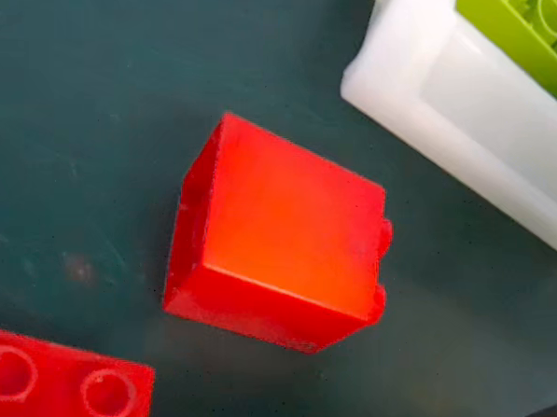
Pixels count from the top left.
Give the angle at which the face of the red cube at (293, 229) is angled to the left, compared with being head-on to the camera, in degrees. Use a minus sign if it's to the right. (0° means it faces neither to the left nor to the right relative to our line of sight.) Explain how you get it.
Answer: Normal (right, down, forward): [0.39, -0.36, -0.85]
Result: -26
